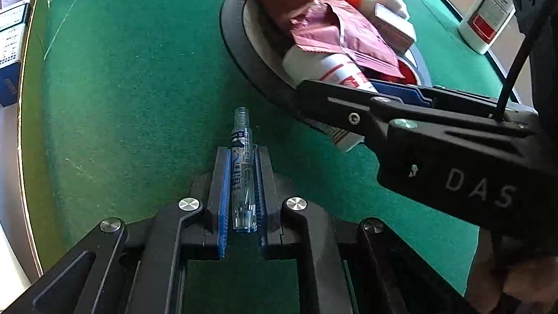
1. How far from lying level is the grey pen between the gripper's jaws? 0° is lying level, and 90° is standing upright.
13°
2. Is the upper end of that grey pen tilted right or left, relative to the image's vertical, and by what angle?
1° left
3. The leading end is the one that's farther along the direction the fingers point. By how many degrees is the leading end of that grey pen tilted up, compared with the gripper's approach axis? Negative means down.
25
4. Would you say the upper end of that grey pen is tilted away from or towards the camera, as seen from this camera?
Away
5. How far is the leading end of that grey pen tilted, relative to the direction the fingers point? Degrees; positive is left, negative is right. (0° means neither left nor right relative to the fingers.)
0
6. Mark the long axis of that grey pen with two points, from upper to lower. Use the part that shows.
(241, 107) and (243, 232)
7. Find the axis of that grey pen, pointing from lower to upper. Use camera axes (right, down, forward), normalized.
(-0.11, -0.82, 0.56)
